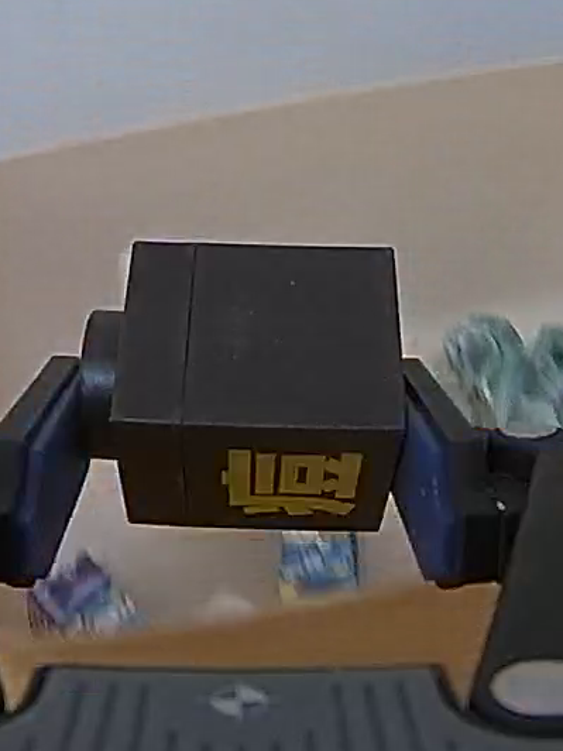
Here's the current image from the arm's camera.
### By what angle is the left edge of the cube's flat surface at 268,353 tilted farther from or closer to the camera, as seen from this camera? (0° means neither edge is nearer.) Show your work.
Normal (right, down, forward): [0.00, -0.60, -0.80]
Result: 1° farther.

